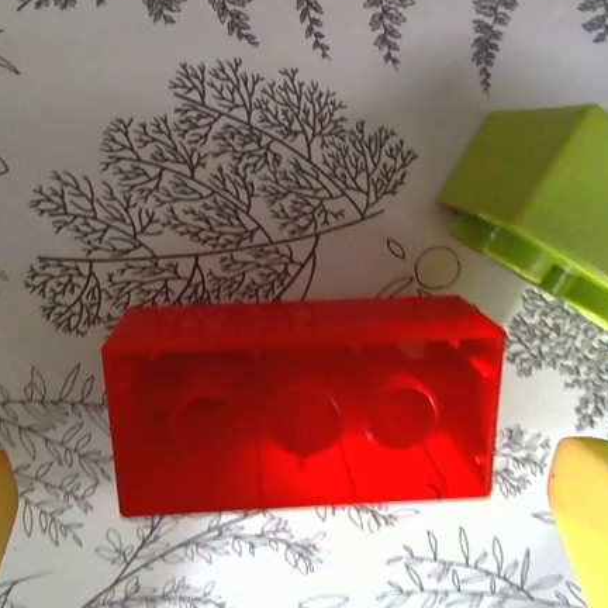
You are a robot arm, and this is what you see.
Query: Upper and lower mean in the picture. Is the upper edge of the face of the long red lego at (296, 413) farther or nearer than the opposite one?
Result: nearer
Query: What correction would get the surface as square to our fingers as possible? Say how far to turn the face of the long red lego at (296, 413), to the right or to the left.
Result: turn it to the left by 4 degrees
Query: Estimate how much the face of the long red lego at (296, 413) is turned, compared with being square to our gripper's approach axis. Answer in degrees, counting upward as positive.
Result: 13
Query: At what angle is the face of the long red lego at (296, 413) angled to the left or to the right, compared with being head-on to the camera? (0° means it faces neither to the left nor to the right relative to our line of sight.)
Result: to the right by 7 degrees
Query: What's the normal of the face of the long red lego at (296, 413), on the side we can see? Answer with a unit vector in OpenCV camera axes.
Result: (0.12, 0.29, -0.95)
